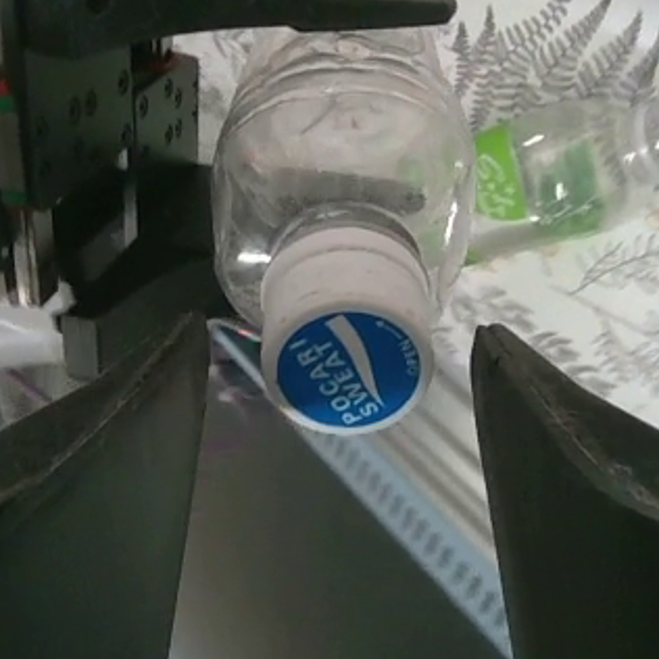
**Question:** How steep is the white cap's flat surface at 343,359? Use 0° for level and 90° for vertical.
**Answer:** 45°

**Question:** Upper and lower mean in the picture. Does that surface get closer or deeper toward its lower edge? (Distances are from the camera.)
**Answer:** deeper

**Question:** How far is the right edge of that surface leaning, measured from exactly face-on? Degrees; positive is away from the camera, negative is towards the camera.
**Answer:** -5

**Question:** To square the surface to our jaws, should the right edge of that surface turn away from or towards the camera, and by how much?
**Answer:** turn it 4° away from the camera

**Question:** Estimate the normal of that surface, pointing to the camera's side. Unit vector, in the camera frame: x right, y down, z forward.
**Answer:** [-0.09, 0.51, -0.86]

